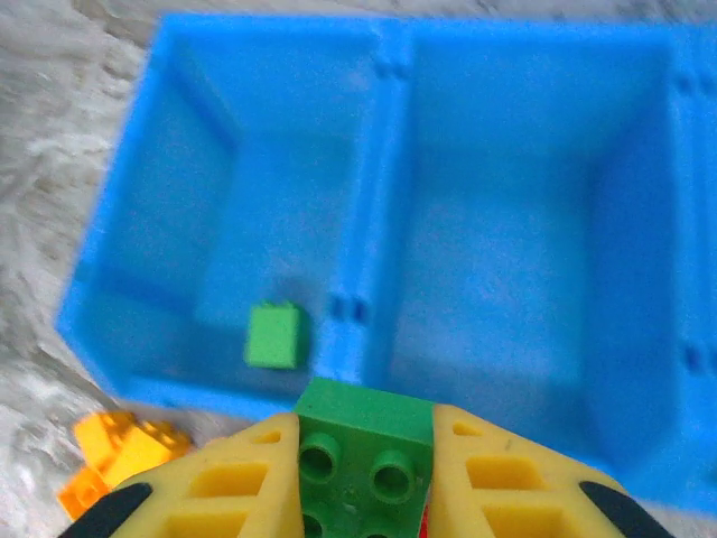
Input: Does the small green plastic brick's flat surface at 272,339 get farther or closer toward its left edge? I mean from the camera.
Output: farther
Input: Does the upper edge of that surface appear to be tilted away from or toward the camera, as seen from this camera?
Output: away from the camera
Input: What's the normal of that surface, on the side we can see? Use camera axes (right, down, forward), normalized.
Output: x=-0.15, y=-0.32, z=-0.94
